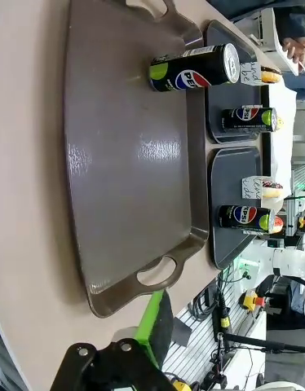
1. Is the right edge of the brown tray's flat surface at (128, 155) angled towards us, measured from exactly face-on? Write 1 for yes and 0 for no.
0
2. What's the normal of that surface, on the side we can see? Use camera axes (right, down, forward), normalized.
x=0.79, y=0.02, z=-0.61
